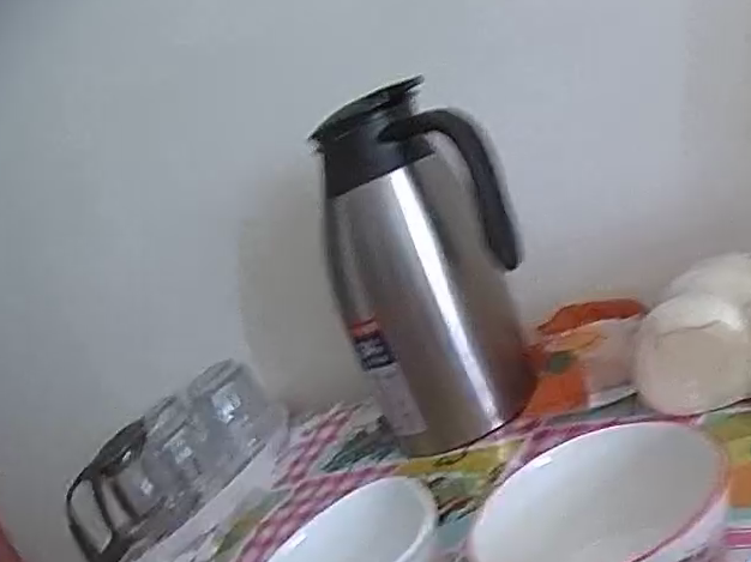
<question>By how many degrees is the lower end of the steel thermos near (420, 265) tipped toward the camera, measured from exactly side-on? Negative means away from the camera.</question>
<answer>-5</answer>
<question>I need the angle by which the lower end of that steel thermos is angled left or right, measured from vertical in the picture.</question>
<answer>13° right.</answer>
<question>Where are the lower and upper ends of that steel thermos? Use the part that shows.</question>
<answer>(470, 444) and (385, 86)</answer>
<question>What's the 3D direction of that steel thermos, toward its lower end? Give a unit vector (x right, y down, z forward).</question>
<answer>(0.31, 0.95, 0.08)</answer>
